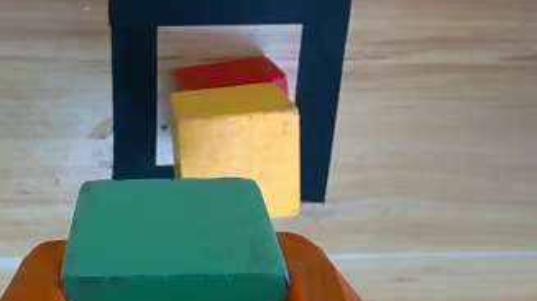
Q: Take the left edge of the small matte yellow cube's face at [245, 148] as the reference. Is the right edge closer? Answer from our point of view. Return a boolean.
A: False
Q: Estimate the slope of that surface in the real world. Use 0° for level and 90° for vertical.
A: 2°
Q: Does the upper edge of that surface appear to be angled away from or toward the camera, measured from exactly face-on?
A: Toward
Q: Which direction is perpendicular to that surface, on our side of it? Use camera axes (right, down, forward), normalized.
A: (0.19, 0.27, -0.94)
